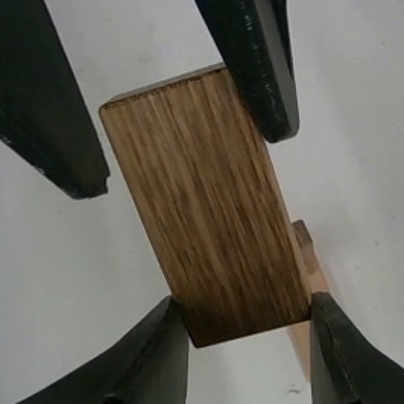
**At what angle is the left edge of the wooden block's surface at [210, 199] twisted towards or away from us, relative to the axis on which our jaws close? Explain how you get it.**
Normal (right, down, forward): (-0.12, 0.28, -0.95)
Line between the fingertips: (0.99, -0.02, -0.12)
Result: away by 1°

